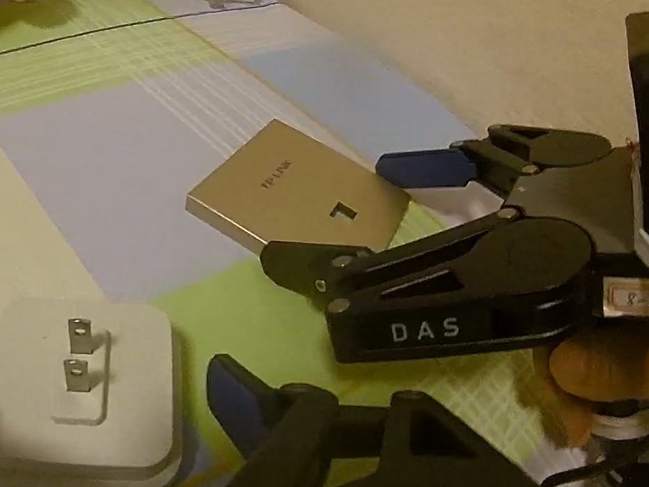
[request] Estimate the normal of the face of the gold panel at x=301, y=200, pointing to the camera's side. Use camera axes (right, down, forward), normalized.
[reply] (0.33, -0.64, -0.69)
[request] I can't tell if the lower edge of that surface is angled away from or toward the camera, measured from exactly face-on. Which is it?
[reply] toward
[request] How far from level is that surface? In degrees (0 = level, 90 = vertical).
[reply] 1 degree
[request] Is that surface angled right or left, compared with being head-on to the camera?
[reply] right
